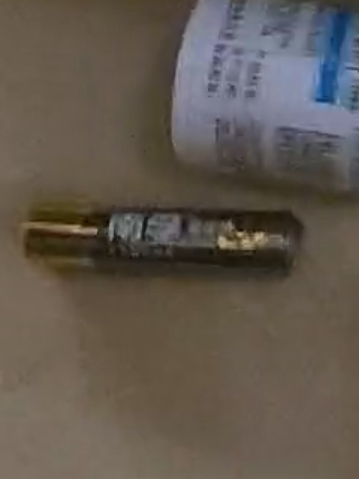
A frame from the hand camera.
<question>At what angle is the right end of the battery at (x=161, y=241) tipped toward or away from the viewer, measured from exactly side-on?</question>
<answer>toward the viewer by 21 degrees</answer>
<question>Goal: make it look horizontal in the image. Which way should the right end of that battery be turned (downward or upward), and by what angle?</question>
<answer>turn it upward by 2 degrees</answer>
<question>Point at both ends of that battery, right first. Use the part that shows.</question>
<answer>(x=302, y=246) and (x=21, y=234)</answer>
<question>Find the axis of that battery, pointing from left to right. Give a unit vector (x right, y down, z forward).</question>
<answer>x=0.94, y=0.03, z=-0.33</answer>
